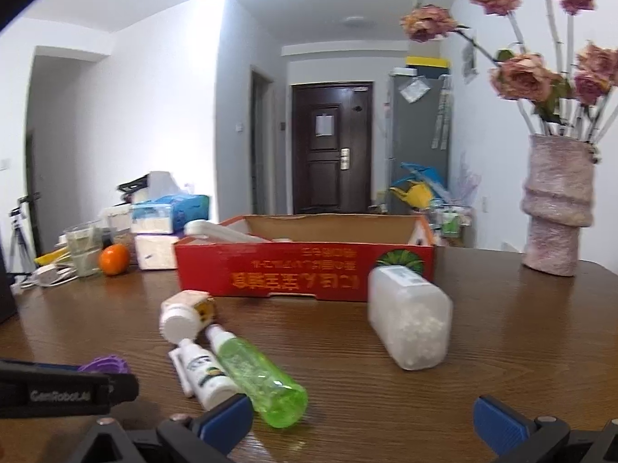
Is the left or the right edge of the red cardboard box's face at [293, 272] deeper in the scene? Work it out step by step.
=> Normal (right, down, forward): x=-0.24, y=0.25, z=-0.94
Result: Left.
